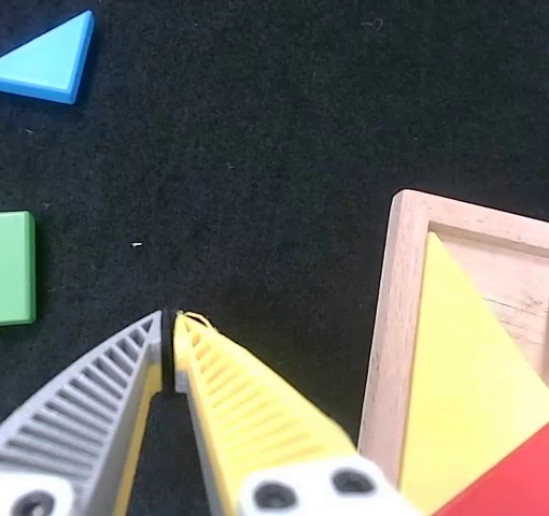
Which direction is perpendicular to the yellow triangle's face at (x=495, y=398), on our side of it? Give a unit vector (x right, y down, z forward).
x=0.14, y=-0.25, z=-0.96
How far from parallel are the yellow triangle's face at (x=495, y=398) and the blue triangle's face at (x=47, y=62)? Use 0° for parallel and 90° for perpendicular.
5 degrees.
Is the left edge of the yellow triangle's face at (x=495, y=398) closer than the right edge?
Yes.
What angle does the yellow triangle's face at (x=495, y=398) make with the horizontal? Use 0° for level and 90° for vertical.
5 degrees.
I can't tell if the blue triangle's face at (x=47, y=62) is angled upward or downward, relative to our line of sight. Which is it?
Up.
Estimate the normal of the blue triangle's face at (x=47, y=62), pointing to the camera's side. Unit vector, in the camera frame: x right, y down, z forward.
x=0.22, y=-0.26, z=-0.94
